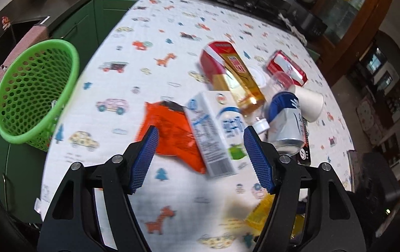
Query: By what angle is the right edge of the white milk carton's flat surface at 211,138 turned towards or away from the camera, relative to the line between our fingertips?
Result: Towards by 45°.
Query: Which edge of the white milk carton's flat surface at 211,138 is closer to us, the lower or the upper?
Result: Upper.
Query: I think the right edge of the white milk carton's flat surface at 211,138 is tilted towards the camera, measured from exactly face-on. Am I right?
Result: Yes.
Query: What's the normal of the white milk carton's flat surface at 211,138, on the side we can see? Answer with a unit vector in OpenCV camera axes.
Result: (-0.71, 0.12, -0.70)
